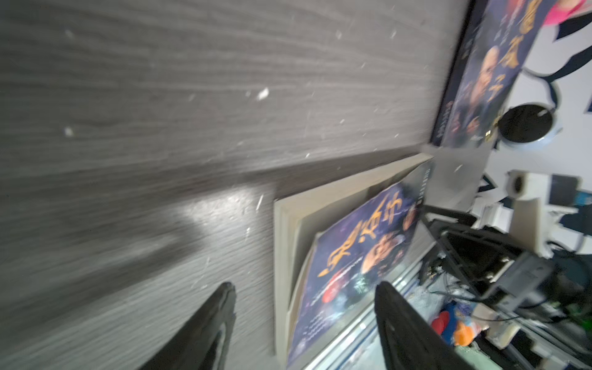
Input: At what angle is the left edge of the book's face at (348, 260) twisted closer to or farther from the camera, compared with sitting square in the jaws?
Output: closer by 41°
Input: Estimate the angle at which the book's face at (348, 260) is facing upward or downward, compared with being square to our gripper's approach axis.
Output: down by 4°
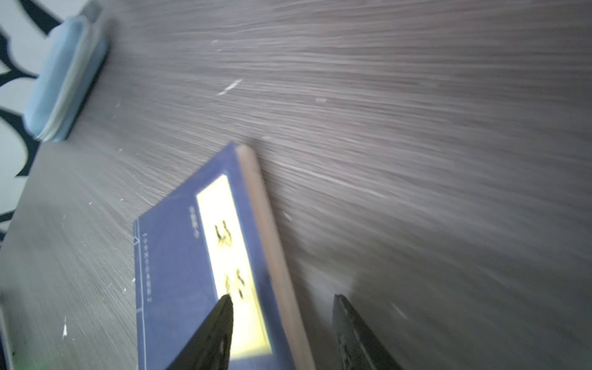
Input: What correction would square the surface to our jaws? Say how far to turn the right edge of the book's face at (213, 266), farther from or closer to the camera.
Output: turn it farther from the camera by 29°
